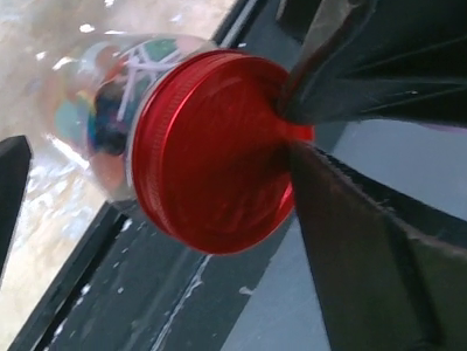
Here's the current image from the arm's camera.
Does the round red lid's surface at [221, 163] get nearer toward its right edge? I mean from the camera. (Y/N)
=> N
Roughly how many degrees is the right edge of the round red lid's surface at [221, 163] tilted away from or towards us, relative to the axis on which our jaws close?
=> 28 degrees away from us
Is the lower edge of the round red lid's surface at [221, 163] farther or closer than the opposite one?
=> Farther
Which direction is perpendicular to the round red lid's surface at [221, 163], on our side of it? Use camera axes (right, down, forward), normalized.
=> [0.57, 0.28, -0.77]
